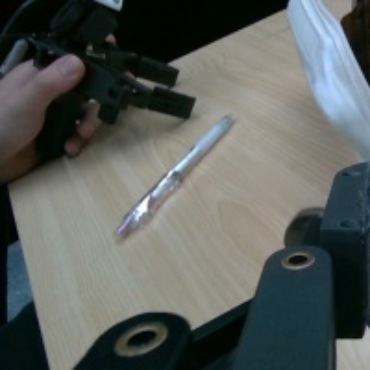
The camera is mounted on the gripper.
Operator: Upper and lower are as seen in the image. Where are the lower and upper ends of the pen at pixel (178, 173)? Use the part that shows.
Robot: (117, 238) and (232, 115)
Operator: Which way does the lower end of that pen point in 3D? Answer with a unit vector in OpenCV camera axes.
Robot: (-0.55, 0.69, -0.46)
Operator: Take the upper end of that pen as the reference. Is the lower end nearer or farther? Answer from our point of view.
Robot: nearer
